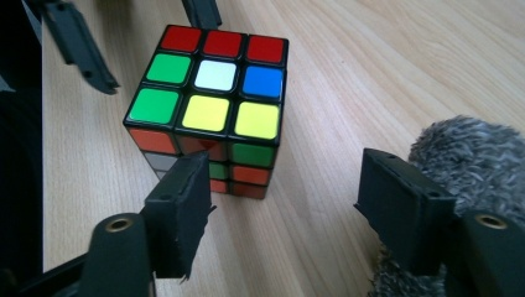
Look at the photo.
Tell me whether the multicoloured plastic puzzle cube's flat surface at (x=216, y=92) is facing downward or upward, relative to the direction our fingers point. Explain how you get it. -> Normal (right, down, forward): (0.07, -0.46, -0.89)
Fingers: (-0.01, -0.31, 0.95)
Result: upward
